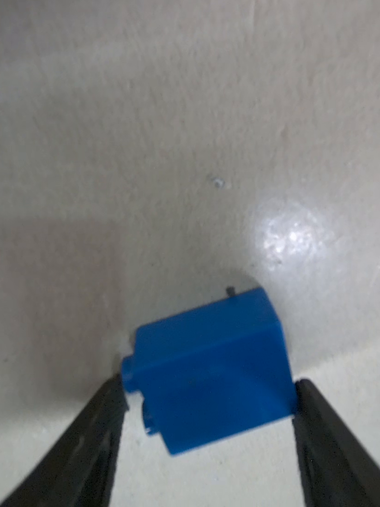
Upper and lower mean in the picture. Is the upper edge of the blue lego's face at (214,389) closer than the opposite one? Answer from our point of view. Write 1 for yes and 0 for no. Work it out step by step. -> Normal (right, down, forward): x=0.03, y=0.39, z=-0.92
Result: 1
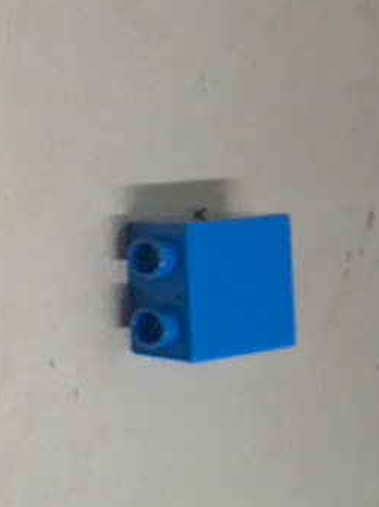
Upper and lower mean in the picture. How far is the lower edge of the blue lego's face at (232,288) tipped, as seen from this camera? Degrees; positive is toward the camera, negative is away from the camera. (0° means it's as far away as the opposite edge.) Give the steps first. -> Normal (right, down, forward): x=0.82, y=0.04, z=-0.57
Result: -6
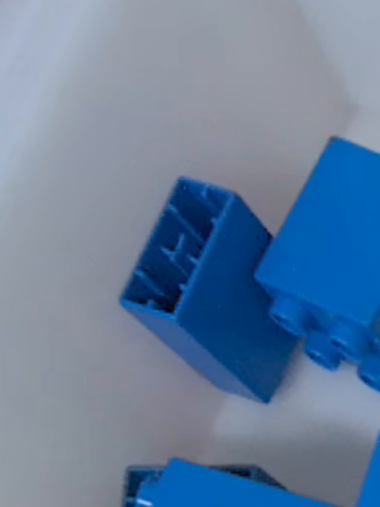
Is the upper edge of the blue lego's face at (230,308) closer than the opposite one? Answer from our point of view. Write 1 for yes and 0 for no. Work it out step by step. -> Normal (right, down, forward): x=0.73, y=0.18, z=-0.66
Result: 1
